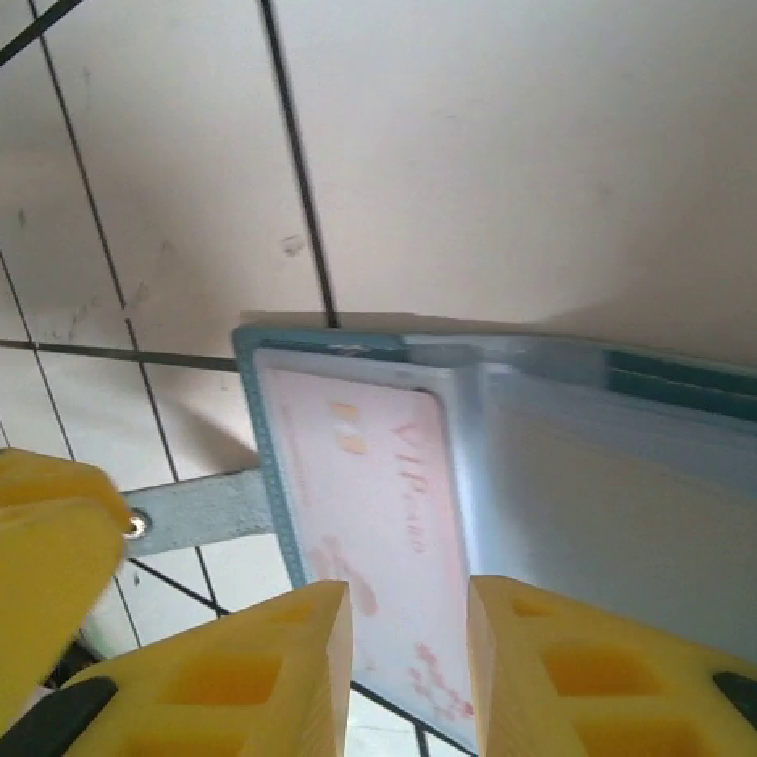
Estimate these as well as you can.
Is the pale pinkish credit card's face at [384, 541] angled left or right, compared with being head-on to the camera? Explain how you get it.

Normal (right, down, forward): x=-0.67, y=0.35, z=-0.65
Result: left

